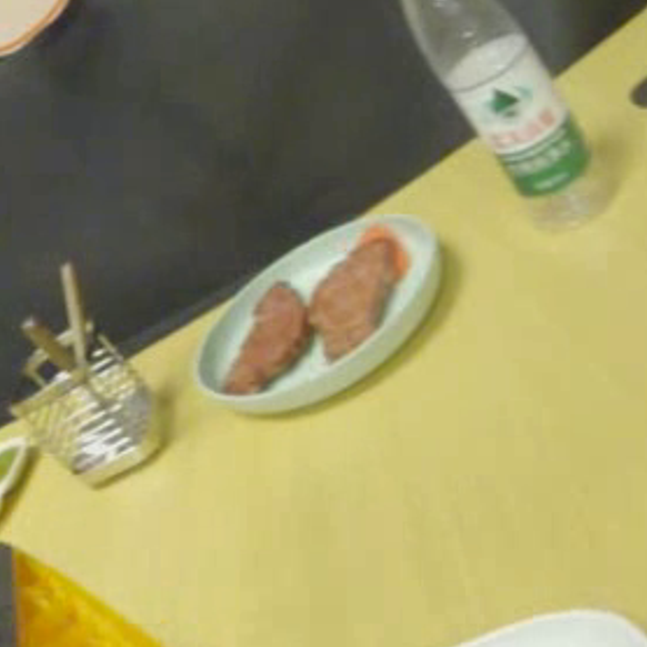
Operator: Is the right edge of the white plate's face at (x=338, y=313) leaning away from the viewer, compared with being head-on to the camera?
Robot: No
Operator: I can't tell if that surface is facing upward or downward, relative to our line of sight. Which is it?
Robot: Upward
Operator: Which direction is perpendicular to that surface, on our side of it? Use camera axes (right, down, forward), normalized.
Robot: (-0.56, -0.69, -0.46)
